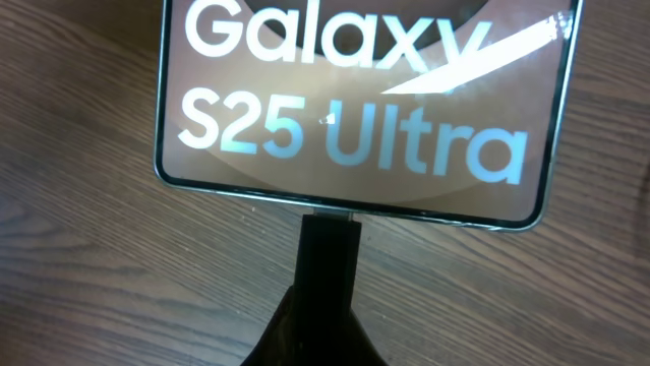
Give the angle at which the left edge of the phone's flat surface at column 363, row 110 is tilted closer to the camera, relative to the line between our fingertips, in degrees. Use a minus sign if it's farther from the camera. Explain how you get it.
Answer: Normal (right, down, forward): (-0.11, 0.09, -0.99)
Line between the fingertips: (1.00, 0.01, 0.00)
Result: -6
